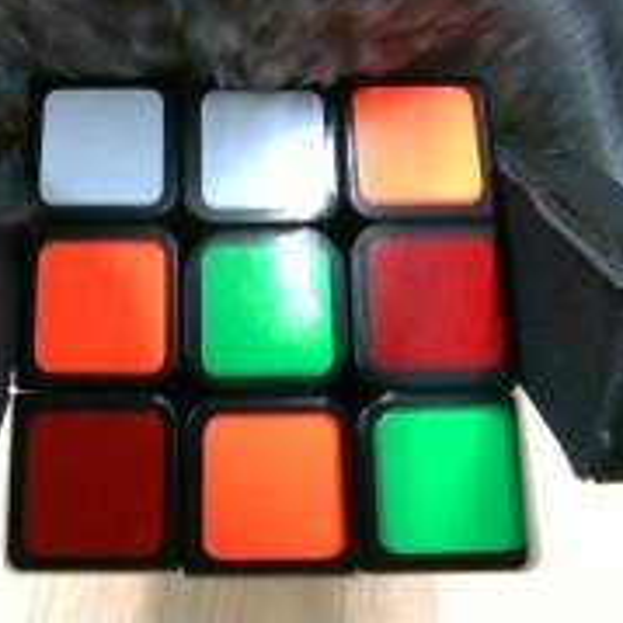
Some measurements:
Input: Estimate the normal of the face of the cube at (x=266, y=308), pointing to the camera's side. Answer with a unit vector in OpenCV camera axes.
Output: x=0.13, y=-0.09, z=-0.99
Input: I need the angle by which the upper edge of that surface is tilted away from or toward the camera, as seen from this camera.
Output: 5° away
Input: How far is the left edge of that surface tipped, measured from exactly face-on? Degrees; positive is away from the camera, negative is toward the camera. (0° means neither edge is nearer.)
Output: -4
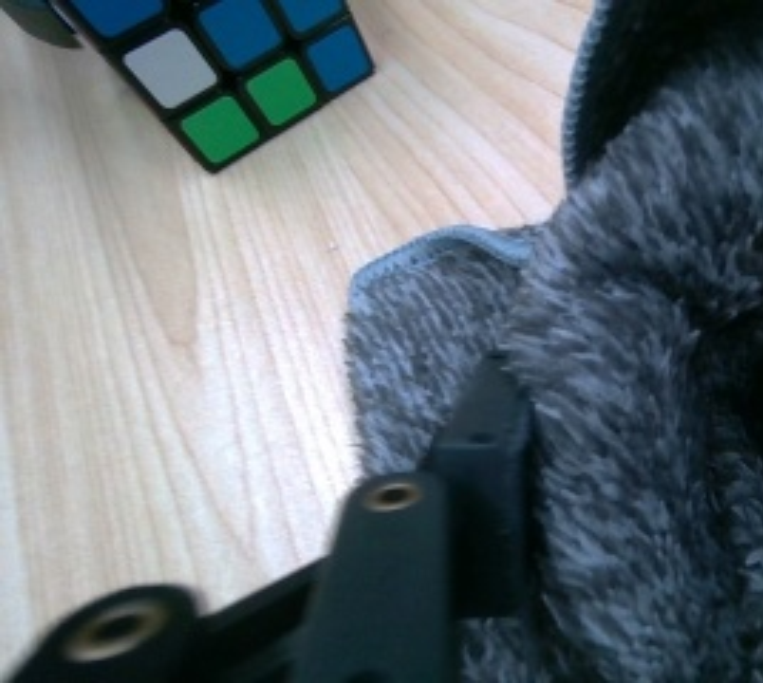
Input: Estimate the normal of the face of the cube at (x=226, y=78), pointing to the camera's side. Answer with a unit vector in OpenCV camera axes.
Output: x=0.43, y=0.59, z=-0.69
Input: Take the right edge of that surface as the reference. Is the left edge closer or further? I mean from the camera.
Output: closer
